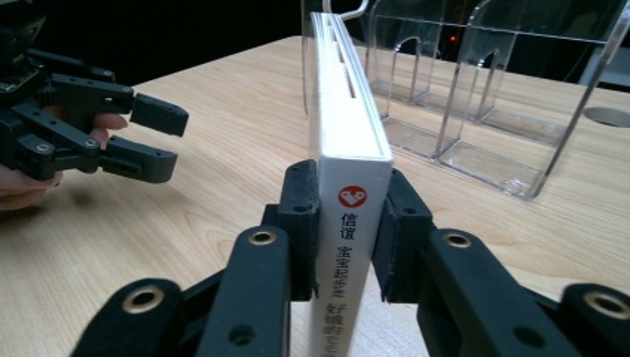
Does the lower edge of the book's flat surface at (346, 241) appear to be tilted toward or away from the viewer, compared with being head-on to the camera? Away from the viewer.
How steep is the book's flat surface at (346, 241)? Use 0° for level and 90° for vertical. 84 degrees.
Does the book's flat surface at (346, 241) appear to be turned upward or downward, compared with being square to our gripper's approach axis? Downward.
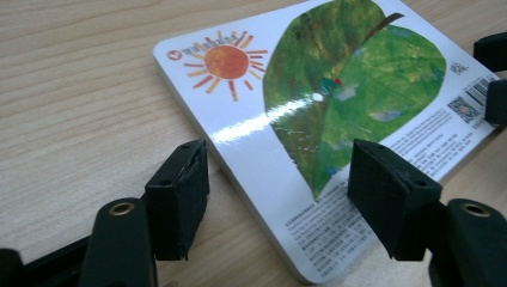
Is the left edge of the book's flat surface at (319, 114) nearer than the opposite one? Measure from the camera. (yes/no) Yes.
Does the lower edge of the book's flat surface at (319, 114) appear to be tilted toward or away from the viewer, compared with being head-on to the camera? Toward the viewer.
